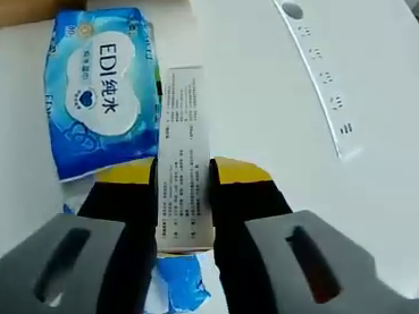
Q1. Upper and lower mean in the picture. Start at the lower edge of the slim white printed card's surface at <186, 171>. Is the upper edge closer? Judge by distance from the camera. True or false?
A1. False.

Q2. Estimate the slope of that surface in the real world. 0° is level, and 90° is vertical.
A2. 22°.

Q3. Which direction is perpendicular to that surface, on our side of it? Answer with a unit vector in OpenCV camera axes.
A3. x=0.02, y=-0.41, z=-0.91

